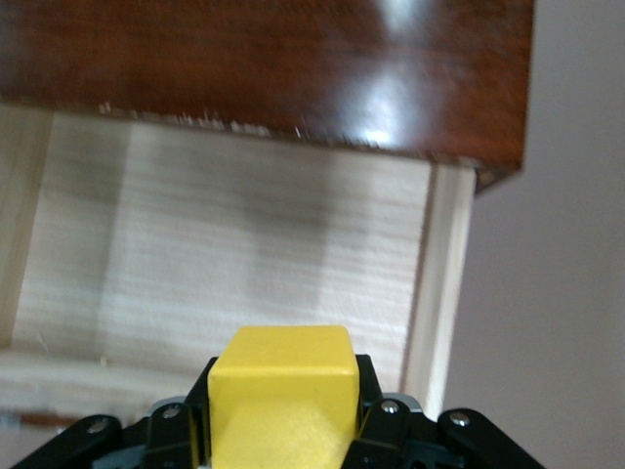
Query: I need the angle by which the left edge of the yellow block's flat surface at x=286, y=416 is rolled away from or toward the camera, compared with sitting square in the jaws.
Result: 2° away
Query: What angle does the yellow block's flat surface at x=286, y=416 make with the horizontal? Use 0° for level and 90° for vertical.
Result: 5°
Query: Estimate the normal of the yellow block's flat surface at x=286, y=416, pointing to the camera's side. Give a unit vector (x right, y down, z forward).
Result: (-0.03, 0.02, -1.00)
